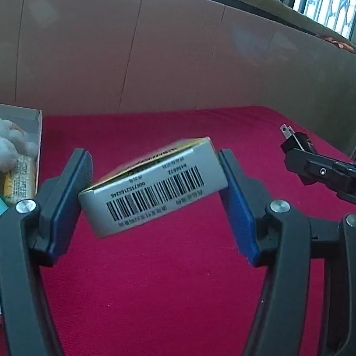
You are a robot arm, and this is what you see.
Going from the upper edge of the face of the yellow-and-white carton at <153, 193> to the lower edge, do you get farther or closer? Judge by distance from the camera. farther
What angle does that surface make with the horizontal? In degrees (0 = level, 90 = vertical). 64 deg
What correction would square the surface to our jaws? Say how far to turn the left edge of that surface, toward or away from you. turn it away from me by 1 deg
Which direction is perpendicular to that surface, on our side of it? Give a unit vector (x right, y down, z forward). (0.12, 0.24, -0.96)
